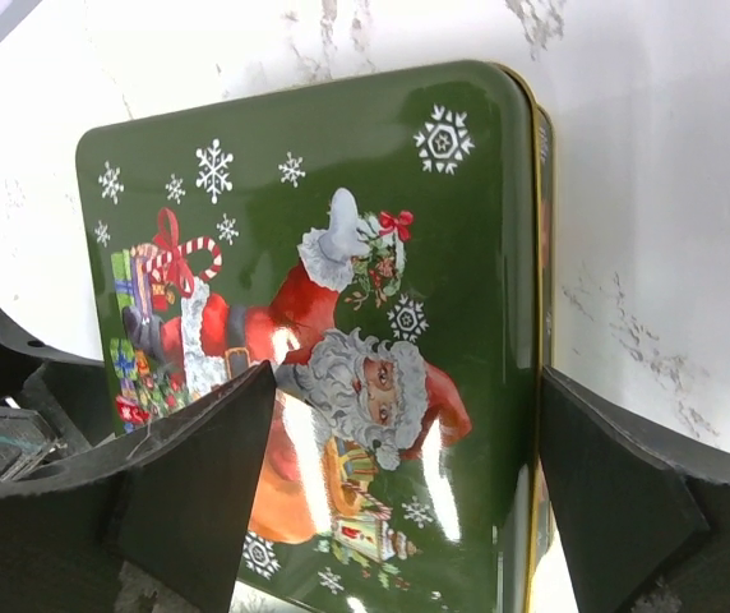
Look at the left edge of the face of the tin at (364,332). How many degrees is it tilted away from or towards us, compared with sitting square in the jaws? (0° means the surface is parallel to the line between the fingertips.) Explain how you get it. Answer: Normal (right, down, forward): x=-0.52, y=0.17, z=-0.84
Line between the fingertips: x=1.00, y=-0.01, z=-0.08
Result: 27 deg away
